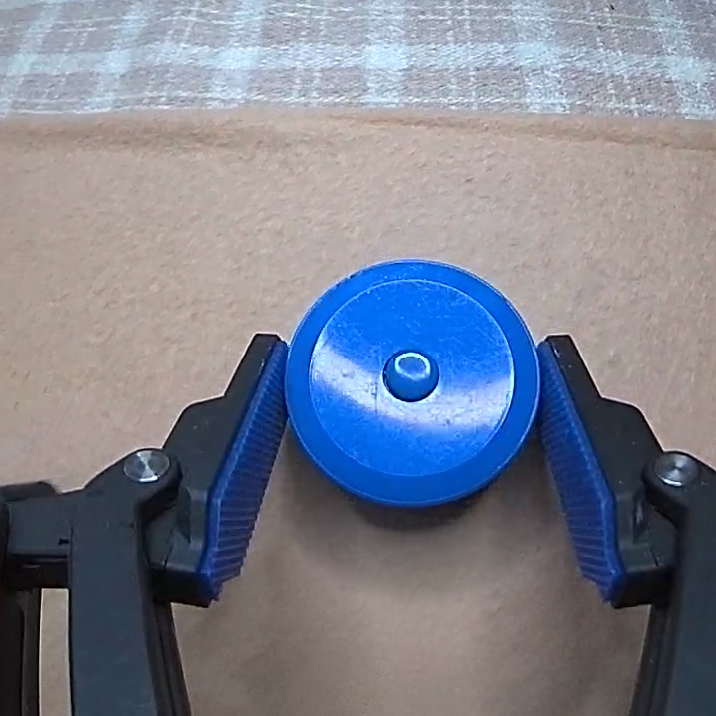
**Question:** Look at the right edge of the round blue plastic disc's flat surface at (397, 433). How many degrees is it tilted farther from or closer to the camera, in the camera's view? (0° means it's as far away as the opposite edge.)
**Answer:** 4 deg closer to the camera

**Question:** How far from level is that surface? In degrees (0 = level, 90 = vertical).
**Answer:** 4 deg

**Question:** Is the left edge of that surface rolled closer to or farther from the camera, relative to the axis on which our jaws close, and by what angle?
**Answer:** 3 deg farther from the camera

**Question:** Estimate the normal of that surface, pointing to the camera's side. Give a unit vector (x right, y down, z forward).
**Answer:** (-0.13, -0.22, -0.97)

